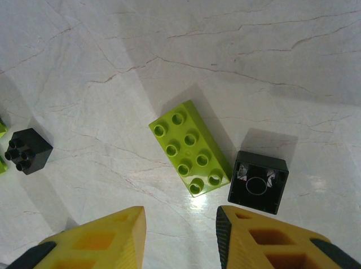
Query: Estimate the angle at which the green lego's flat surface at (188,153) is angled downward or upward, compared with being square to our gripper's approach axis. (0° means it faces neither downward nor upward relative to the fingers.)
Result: Upward by 12°
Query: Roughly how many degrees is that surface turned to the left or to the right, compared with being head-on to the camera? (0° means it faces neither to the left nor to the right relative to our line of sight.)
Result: To the left by 16°
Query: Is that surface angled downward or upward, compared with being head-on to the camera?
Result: Downward
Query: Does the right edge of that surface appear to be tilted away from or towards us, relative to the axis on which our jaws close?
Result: Towards us
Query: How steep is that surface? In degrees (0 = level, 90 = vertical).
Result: 1°
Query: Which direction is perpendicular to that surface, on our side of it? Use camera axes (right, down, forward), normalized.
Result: x=-0.29, y=0.25, z=-0.92
